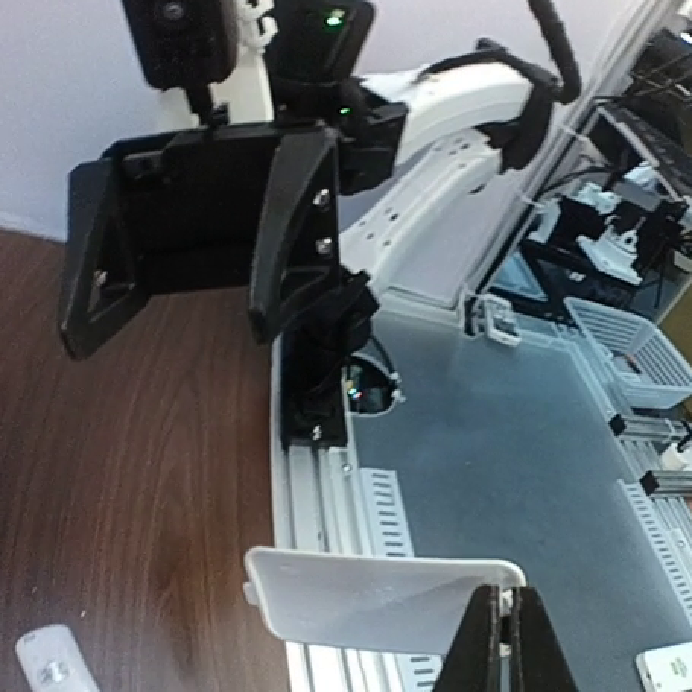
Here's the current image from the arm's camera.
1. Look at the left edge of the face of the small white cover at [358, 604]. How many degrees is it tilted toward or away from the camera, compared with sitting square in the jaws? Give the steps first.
Normal (right, down, forward): x=-0.26, y=0.25, z=-0.93
Line between the fingertips: x=0.95, y=0.00, z=-0.30
Result: Toward the camera by 2°.
